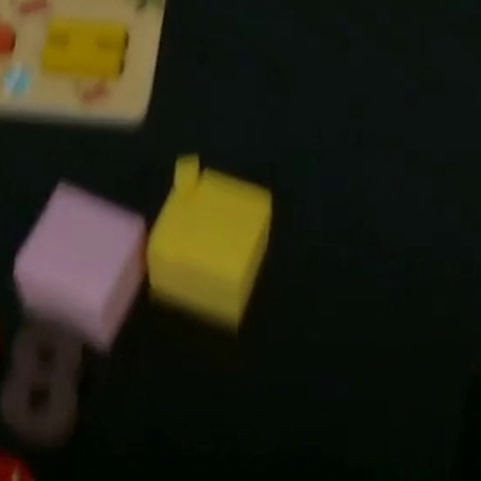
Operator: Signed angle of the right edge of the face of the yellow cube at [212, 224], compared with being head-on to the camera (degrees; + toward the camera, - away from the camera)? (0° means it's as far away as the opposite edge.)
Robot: -3
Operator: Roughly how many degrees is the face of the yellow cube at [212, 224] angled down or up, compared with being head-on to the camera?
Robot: up by 26 degrees
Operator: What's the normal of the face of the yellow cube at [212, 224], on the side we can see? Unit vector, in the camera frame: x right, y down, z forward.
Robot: x=0.07, y=-0.43, z=-0.90
